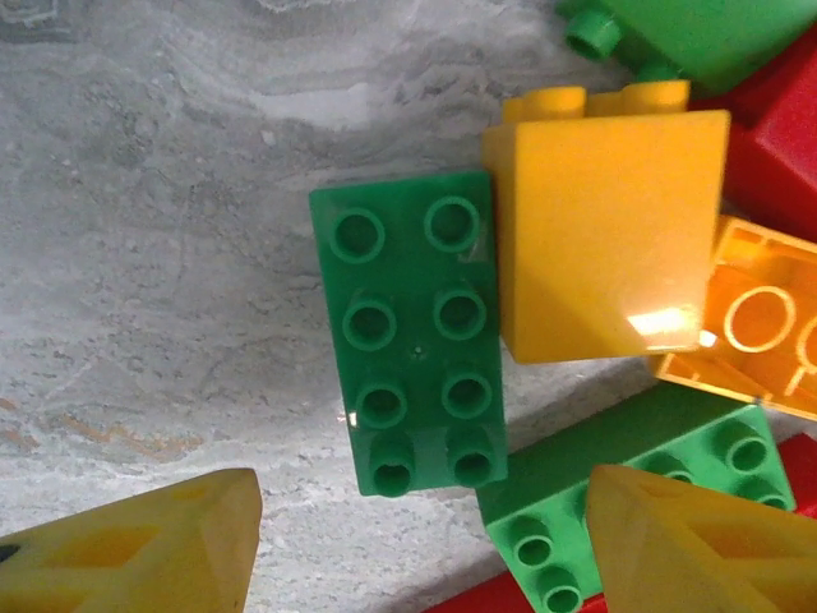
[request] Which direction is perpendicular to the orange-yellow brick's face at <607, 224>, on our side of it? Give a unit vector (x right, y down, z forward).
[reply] (0.01, 0.31, -0.95)
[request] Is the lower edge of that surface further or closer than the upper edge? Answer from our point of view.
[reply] Further.
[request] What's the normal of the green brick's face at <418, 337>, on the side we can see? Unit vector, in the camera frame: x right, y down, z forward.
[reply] (0.00, 0.29, -0.96)
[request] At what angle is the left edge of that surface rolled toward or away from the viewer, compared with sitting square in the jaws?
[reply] Toward the viewer by 2 deg.
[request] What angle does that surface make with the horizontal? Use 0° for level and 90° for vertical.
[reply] 2 deg.
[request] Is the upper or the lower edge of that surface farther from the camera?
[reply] The lower edge.
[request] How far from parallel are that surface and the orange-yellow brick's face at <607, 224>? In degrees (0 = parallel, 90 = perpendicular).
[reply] 1 deg.
